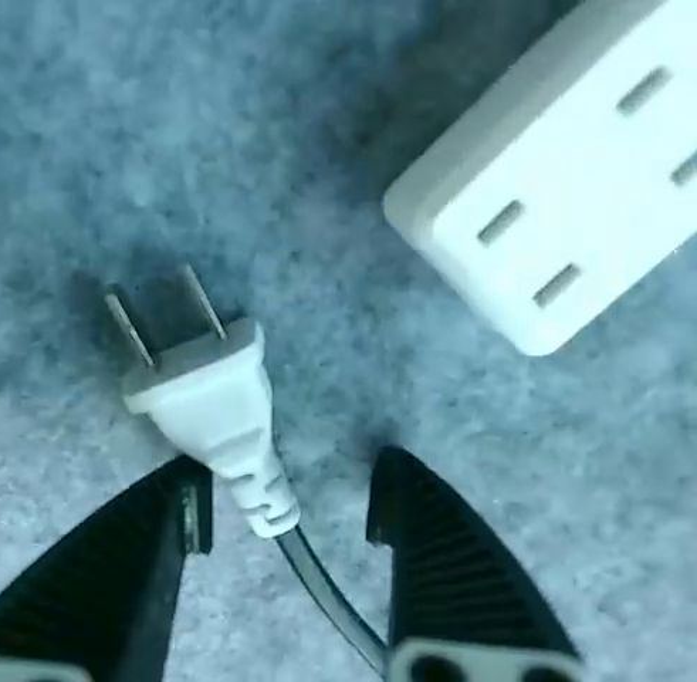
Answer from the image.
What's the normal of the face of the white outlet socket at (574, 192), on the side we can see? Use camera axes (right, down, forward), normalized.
[0.17, 0.42, -0.89]
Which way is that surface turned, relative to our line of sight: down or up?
down
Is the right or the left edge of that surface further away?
the right edge
